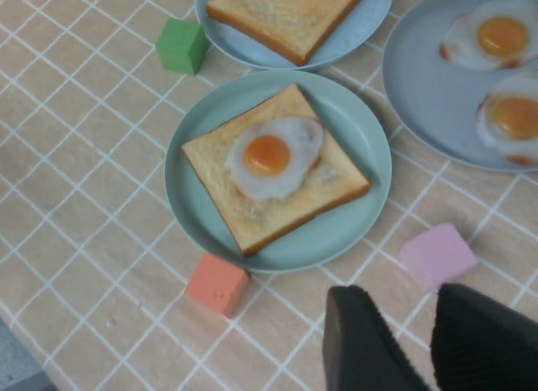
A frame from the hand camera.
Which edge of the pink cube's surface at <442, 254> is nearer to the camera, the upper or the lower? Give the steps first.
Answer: Normal (right, down, forward): x=-0.05, y=-0.38, z=-0.92
Result: The lower edge.
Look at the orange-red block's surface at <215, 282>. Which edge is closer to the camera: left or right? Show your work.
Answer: Normal (right, down, forward): x=-0.09, y=-0.33, z=-0.94
Result: The right edge.
